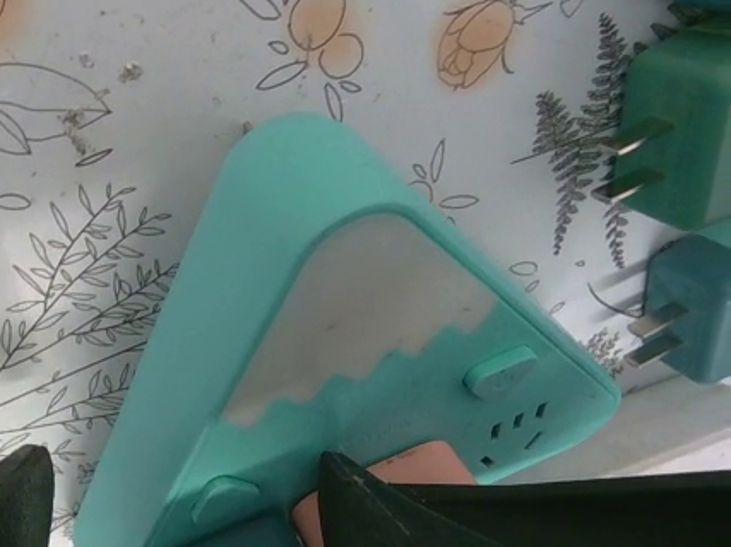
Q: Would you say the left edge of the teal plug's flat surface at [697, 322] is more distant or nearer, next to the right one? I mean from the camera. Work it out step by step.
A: Normal (right, down, forward): (-0.81, 0.42, -0.41)
Result: More distant.
